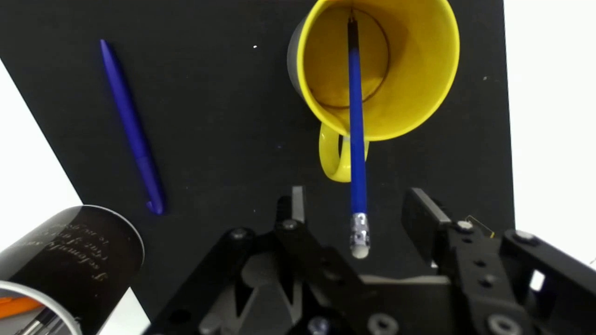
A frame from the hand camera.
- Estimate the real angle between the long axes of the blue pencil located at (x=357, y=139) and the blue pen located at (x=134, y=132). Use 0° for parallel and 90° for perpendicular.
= 52°.
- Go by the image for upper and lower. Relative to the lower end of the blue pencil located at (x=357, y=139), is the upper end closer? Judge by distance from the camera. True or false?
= False.
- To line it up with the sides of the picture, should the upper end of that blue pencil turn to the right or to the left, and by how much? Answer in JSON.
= {"turn": "right", "degrees": 2}
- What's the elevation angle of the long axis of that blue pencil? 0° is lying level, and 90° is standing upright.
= 49°.
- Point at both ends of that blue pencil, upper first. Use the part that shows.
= (x=352, y=12) and (x=360, y=258)
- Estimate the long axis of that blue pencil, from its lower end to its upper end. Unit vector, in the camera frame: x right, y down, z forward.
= [0.07, -0.86, 0.51]
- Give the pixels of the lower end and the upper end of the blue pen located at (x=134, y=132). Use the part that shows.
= (x=162, y=214) and (x=102, y=39)
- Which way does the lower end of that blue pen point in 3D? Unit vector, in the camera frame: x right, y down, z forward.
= [0.15, 0.93, 0.34]
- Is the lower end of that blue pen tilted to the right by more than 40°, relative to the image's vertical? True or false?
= False.
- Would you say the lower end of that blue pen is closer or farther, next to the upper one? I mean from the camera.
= Farther.
